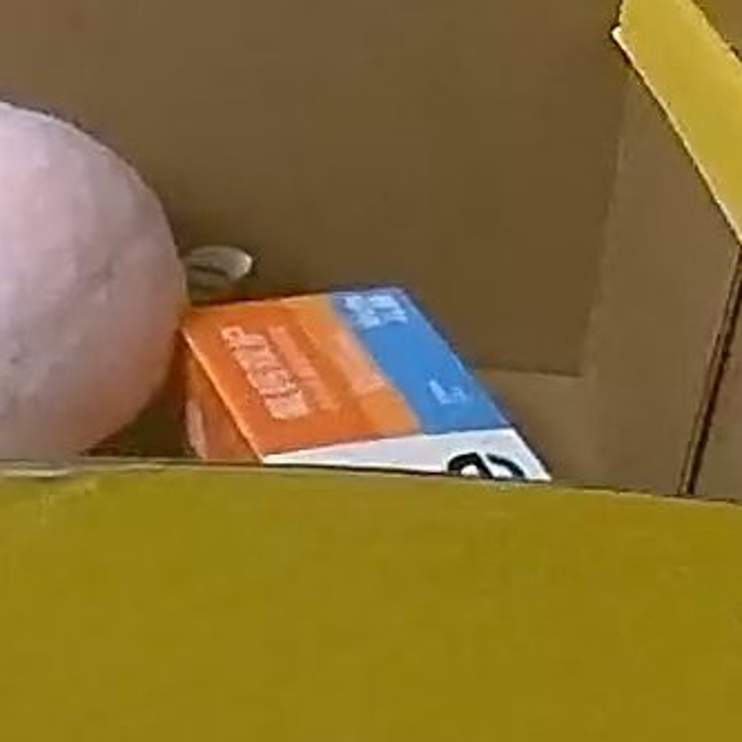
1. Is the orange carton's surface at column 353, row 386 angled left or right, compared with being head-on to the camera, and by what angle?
9° right
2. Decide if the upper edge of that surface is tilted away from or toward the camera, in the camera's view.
away from the camera
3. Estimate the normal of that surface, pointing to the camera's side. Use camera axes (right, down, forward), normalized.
(0.09, -0.84, -0.54)
